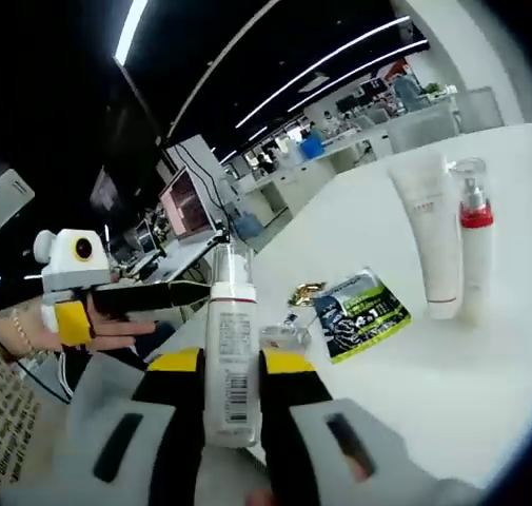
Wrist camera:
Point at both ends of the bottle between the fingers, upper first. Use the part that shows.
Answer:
(230, 244) and (234, 447)
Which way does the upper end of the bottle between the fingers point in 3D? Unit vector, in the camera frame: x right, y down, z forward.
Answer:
[-0.10, -0.83, 0.55]
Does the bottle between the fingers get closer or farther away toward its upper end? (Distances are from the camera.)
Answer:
Farther away
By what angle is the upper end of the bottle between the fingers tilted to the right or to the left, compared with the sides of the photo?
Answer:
1 deg left
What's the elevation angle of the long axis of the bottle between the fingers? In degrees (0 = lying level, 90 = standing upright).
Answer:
32 deg
